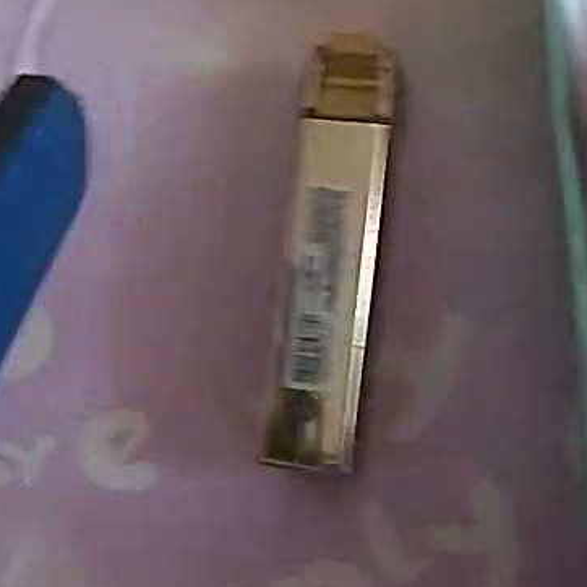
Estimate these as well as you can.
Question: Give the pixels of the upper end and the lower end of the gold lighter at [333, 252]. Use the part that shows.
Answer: [359, 33] and [309, 470]

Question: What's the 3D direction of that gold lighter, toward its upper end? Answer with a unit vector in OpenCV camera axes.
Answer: [0.13, -0.99, 0.09]

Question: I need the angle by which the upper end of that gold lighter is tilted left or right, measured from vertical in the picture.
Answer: right by 7 deg

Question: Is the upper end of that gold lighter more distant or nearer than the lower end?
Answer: more distant

